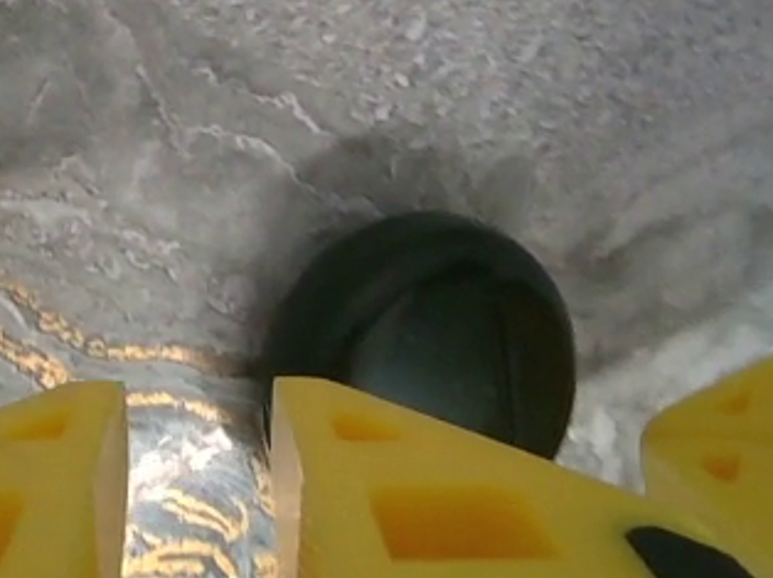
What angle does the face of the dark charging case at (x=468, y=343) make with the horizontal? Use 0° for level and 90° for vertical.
3 deg.

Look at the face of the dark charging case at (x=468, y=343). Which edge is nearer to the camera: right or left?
The left edge.

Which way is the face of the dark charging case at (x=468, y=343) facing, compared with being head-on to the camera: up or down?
Down.

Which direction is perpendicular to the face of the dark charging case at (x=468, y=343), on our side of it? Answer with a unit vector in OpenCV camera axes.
[0.60, 0.23, -0.77]

